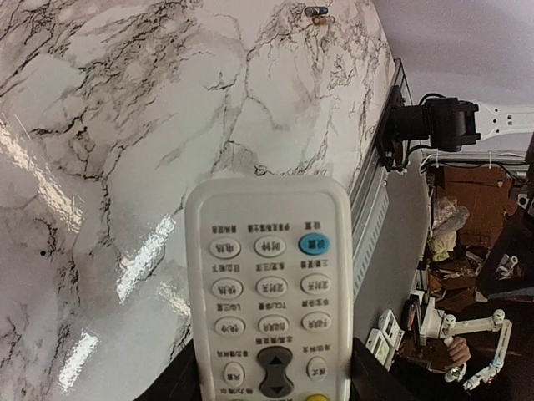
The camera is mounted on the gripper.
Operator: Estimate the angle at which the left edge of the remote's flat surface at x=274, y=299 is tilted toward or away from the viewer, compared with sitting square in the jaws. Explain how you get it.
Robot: Normal (right, down, forward): x=0.06, y=-0.12, z=-0.99
Line between the fingertips: x=1.00, y=-0.02, z=-0.03
Result: toward by 6°
